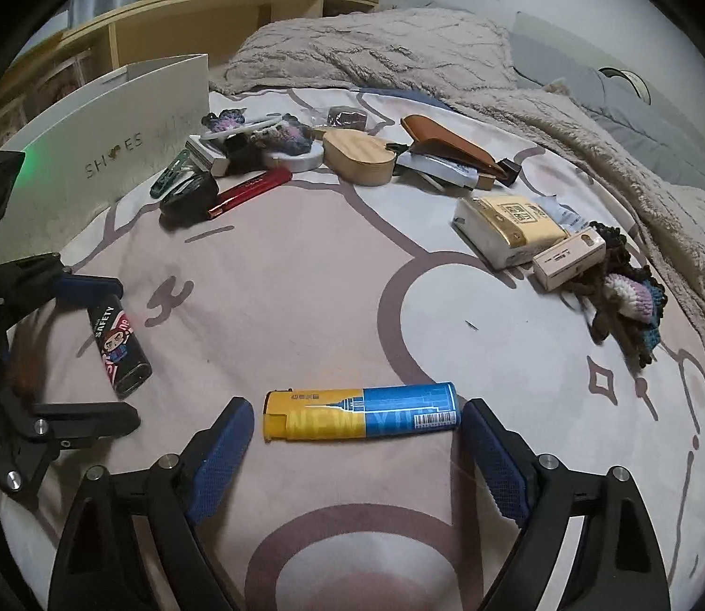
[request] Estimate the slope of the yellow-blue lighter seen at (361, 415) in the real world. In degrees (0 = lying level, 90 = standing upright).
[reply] 2°.
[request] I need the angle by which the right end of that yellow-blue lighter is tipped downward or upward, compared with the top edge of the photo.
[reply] 2° up.
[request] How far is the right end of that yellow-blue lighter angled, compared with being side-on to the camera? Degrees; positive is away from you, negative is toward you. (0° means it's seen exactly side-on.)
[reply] 4
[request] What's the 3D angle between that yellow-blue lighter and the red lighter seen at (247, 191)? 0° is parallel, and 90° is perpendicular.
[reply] 48°.
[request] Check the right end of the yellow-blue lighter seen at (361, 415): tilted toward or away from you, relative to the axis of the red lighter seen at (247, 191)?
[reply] Toward.
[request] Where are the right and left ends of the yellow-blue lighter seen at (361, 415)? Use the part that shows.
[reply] (460, 408) and (262, 414)
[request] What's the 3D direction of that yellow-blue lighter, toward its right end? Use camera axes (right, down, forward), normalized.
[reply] [1.00, -0.01, 0.05]
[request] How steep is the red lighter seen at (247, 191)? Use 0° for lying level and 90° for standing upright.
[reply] 1°.
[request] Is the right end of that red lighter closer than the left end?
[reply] No.
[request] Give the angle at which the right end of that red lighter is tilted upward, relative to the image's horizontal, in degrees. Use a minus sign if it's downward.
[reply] 27
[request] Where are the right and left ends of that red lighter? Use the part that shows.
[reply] (290, 170) and (205, 214)
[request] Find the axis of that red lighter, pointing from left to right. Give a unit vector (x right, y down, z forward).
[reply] [0.64, -0.58, 0.50]
